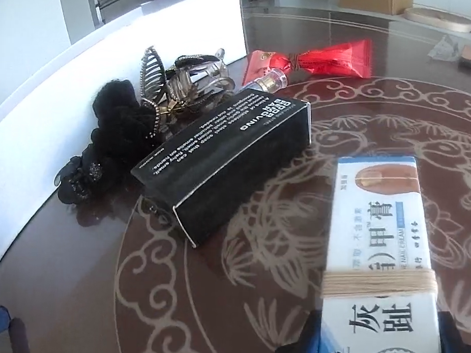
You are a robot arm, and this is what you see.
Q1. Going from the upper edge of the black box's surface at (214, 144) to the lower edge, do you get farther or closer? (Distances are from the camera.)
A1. Closer

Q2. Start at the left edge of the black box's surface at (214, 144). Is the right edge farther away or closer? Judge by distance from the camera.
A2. Closer

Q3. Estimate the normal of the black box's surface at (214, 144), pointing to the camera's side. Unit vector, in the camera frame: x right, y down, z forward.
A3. (-0.27, -0.73, -0.63)

